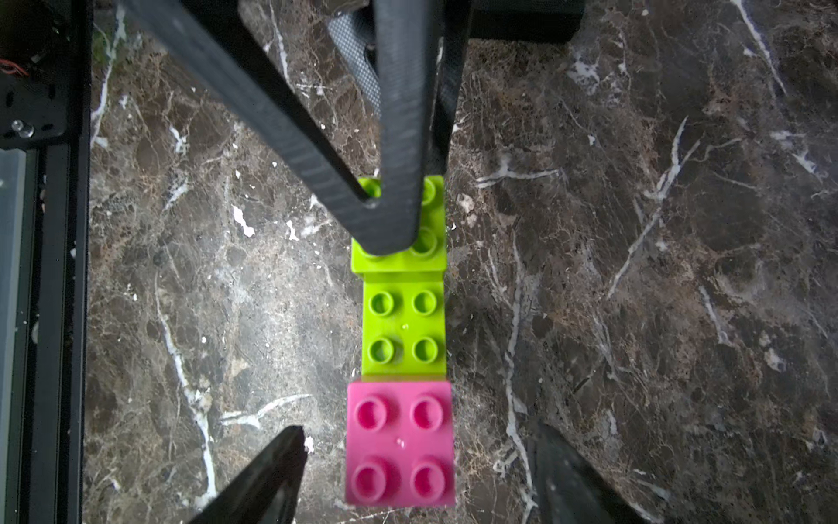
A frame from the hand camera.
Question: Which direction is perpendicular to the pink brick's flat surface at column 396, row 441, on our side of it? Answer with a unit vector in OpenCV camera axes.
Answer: x=-0.03, y=-0.41, z=-0.91

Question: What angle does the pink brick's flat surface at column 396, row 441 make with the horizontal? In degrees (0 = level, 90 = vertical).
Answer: 13 degrees

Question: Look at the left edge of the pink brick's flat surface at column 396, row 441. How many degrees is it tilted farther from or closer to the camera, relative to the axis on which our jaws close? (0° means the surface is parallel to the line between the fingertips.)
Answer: farther by 2 degrees

